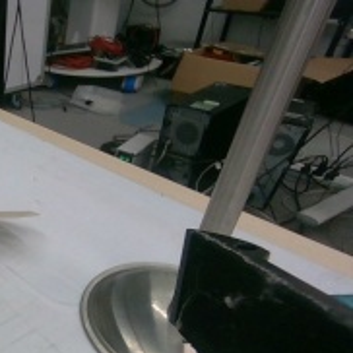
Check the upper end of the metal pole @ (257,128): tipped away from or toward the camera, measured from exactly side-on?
toward
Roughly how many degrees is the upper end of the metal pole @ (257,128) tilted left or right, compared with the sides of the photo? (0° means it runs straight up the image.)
right by 23°
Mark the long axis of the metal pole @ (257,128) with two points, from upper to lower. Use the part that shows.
(311,0) and (214,233)
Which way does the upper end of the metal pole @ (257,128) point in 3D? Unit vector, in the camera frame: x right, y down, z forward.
[0.23, -0.89, -0.39]
